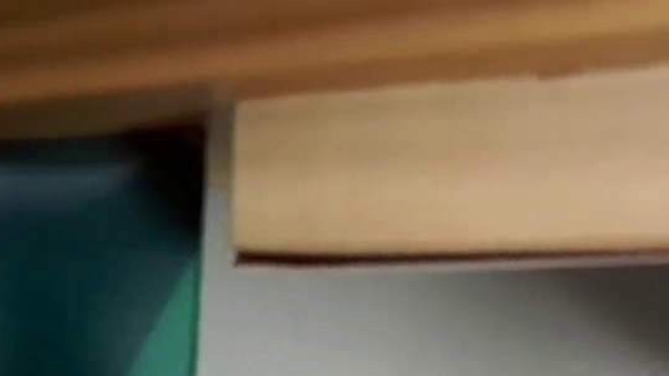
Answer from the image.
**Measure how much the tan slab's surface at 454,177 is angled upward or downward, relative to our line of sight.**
4 deg downward

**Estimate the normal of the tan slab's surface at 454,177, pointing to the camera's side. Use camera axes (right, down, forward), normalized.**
[0.06, 0.08, -1.00]

